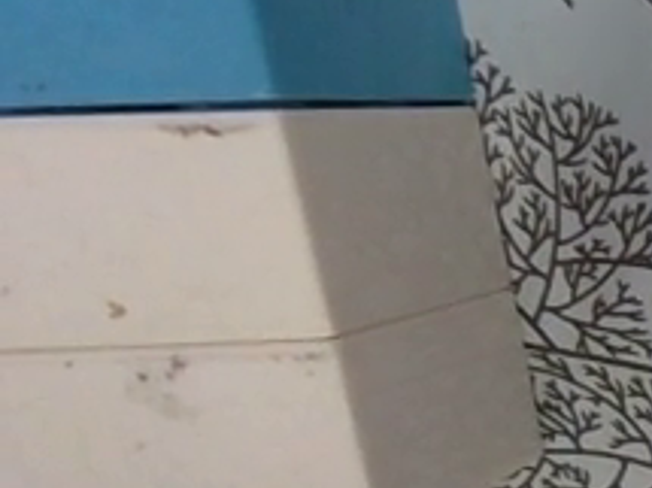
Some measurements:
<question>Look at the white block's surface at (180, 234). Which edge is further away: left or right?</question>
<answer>Left</answer>
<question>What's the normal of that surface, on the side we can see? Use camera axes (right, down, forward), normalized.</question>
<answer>[-0.50, 0.14, -0.85]</answer>
